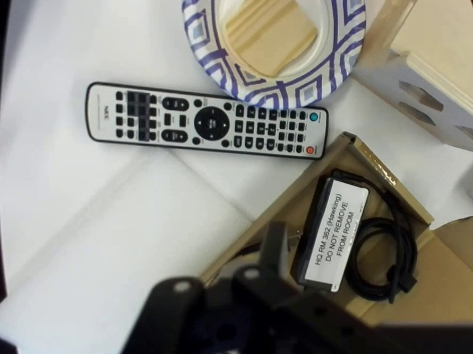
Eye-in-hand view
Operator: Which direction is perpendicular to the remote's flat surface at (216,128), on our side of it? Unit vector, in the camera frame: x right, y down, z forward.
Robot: x=0.02, y=0.20, z=-0.98
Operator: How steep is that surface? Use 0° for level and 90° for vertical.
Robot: 2°.
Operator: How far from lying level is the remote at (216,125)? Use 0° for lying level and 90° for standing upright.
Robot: 0°.
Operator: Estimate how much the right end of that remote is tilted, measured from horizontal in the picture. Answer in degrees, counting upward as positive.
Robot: -7
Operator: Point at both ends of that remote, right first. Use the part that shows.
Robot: (327,139) and (85,108)
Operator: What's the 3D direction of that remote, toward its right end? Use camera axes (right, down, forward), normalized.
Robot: x=0.99, y=0.10, z=0.03
